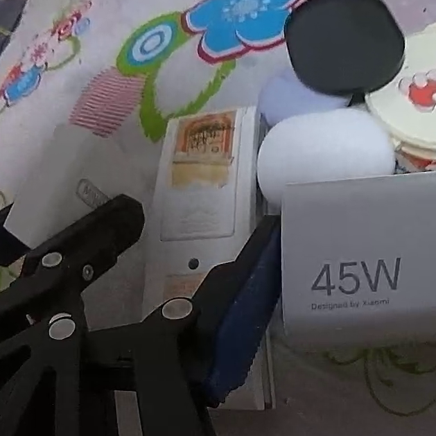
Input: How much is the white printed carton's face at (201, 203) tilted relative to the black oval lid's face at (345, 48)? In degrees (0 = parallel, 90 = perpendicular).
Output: 1°
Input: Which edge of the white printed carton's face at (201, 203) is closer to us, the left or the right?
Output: The right edge
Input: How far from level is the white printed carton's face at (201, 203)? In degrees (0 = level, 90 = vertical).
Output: 1°
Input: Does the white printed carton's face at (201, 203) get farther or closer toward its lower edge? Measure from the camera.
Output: Closer
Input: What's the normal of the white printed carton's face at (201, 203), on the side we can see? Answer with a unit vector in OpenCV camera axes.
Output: (-0.40, -0.41, -0.82)
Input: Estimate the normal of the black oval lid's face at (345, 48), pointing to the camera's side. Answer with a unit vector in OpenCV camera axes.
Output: (-0.40, -0.39, -0.83)
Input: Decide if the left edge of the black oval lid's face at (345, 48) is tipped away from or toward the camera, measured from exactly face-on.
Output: Away from the camera
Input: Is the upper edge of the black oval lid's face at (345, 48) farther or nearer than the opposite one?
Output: Farther
